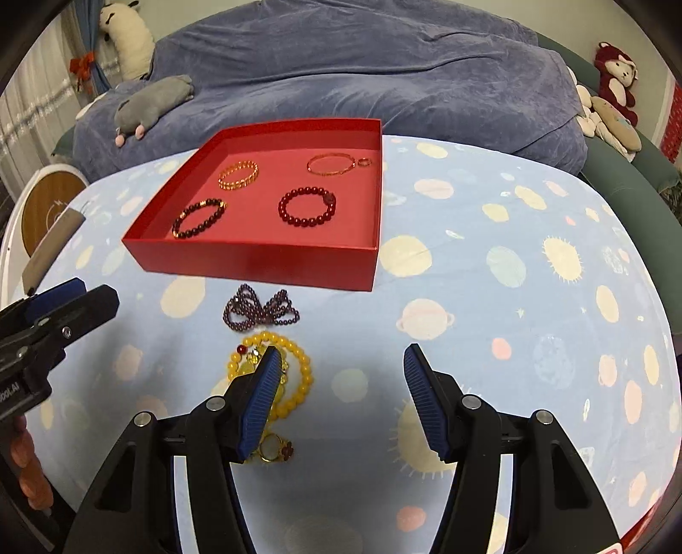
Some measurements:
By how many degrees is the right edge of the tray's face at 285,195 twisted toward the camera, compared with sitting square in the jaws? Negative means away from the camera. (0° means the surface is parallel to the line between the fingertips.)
2
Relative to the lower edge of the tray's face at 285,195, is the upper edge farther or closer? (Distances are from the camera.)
Farther
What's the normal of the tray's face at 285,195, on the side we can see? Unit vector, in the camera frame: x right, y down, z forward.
(-0.04, -0.58, -0.81)
